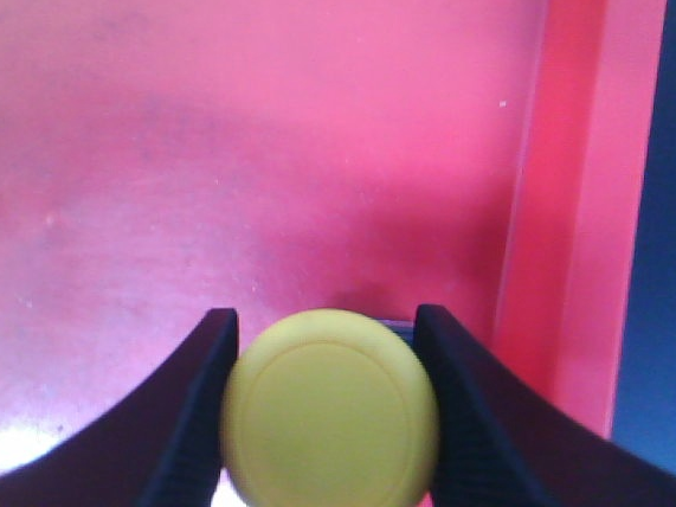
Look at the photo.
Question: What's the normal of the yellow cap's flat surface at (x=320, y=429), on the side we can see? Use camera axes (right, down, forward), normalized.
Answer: x=-0.06, y=-0.26, z=-0.96

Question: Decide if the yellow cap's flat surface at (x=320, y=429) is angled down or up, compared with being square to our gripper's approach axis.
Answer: Up.

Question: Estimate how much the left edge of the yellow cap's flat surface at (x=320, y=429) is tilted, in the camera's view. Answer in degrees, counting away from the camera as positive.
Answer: 5

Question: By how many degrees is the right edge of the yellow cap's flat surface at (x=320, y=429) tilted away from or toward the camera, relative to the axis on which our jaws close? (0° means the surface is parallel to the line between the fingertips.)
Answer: Toward by 6 deg.

